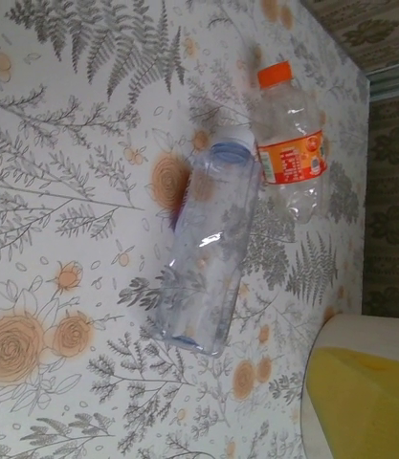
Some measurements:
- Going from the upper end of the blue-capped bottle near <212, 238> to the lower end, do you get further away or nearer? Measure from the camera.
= Nearer
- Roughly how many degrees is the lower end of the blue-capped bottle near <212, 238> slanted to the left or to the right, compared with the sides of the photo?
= Left by 13°
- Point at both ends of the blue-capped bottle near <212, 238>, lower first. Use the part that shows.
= <186, 348> and <236, 126>
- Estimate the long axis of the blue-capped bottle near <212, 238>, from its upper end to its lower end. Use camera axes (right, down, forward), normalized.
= x=-0.21, y=0.91, z=-0.35
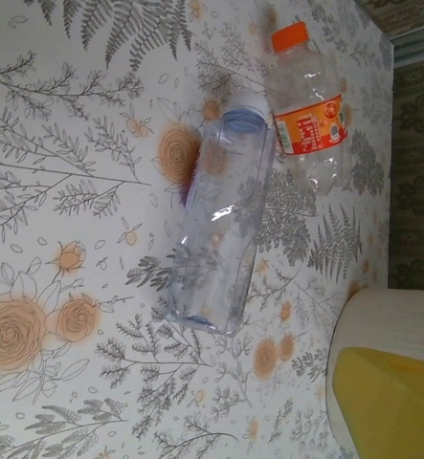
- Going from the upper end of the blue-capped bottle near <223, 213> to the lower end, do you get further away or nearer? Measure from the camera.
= Nearer
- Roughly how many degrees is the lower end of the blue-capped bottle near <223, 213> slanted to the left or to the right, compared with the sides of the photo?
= Left by 12°
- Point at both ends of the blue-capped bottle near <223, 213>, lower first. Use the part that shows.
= <197, 328> and <250, 92>
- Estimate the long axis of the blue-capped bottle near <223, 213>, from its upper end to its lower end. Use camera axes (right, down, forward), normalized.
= x=-0.21, y=0.95, z=-0.24
